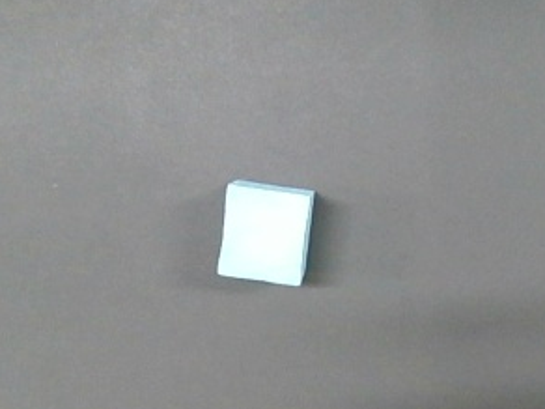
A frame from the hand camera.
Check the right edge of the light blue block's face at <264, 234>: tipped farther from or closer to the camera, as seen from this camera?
closer to the camera

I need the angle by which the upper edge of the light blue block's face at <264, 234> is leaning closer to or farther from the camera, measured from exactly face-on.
7 degrees closer to the camera

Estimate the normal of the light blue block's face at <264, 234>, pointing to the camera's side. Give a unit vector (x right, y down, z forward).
[-0.13, 0.08, -0.99]

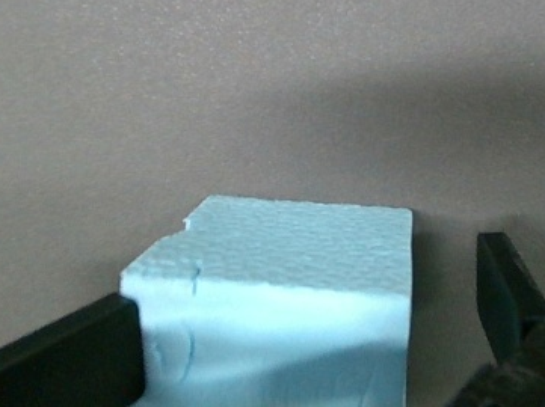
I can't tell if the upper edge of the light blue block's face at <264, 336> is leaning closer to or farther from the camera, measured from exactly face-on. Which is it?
closer to the camera

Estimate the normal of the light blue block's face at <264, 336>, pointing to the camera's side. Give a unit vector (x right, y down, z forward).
[-0.23, 0.40, -0.89]

